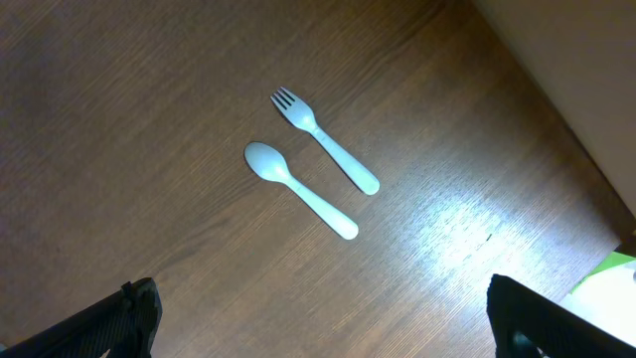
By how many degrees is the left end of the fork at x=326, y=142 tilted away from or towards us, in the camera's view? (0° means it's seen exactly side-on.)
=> 8° towards
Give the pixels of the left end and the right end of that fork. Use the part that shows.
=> x=275, y=91 and x=376, y=191
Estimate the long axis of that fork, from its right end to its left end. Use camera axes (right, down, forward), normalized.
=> x=-0.71, y=-0.68, z=-0.19
